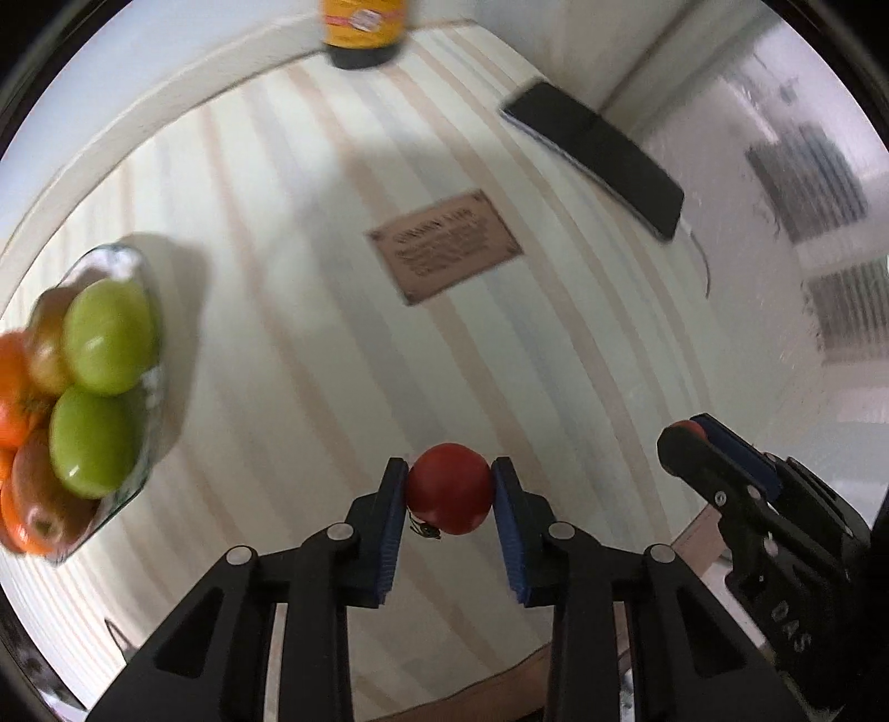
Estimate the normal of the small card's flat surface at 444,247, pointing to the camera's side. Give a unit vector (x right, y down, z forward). (0.15, -0.11, -0.98)
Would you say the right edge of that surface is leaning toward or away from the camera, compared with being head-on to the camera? away
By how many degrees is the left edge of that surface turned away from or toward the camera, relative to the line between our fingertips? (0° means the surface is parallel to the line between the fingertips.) toward by 8°
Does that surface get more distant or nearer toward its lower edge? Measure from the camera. nearer
